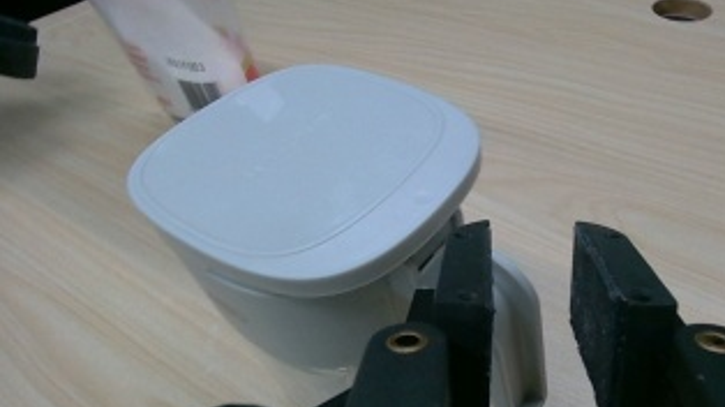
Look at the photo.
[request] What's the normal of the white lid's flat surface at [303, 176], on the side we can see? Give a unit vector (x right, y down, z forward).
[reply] [-0.19, -0.71, -0.68]
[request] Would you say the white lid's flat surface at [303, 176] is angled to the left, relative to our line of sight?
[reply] Yes
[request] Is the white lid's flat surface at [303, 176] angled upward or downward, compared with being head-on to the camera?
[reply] Upward
